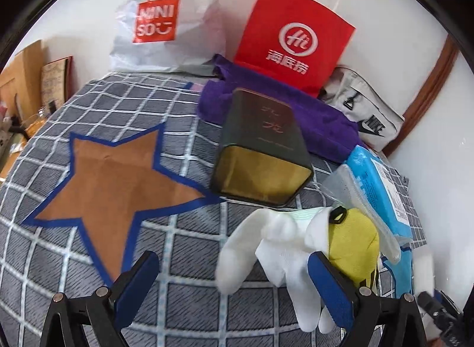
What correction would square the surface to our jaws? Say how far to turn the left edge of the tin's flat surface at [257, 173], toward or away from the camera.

Turn it 4 degrees toward the camera

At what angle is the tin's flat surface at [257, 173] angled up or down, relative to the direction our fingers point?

41 degrees down

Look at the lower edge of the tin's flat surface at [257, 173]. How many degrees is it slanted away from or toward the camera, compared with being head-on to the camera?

47 degrees away

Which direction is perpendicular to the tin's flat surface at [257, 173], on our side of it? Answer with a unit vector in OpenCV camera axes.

x=-0.06, y=0.74, z=-0.68

